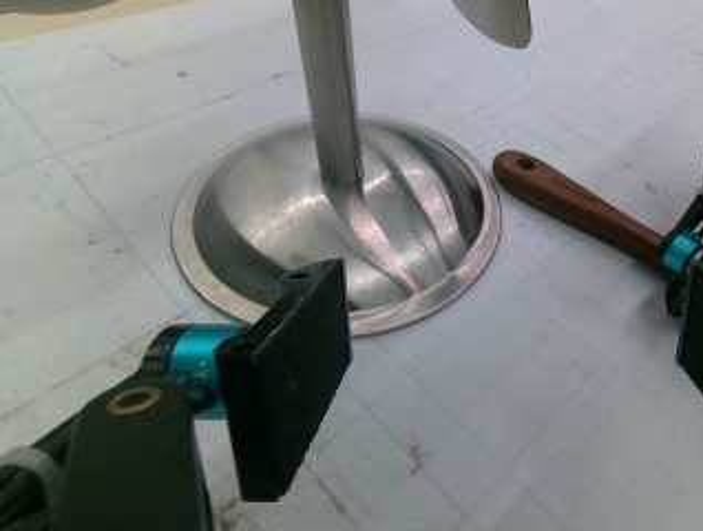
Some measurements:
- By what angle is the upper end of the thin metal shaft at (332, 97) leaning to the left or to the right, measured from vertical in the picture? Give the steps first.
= Ends: upper (319, 0); lower (343, 183)
Result: Left by 8°.
